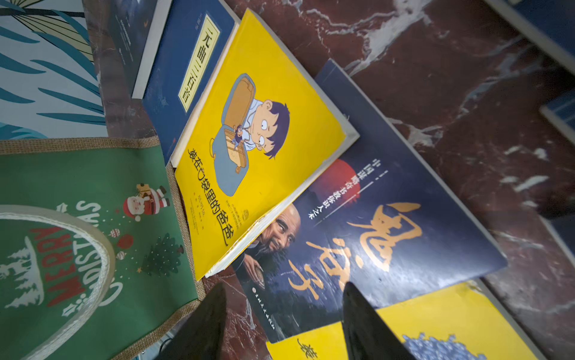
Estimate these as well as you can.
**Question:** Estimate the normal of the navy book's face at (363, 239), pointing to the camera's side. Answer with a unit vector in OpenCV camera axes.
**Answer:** (-0.58, 0.15, -0.80)

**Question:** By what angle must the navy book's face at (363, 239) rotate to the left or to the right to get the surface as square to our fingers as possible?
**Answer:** turn it to the right by 37°

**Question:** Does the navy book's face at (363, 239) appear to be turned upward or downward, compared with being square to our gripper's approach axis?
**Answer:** upward

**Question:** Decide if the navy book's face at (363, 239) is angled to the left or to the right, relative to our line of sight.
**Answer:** to the left

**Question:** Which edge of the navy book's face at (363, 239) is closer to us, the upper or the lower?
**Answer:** the upper edge

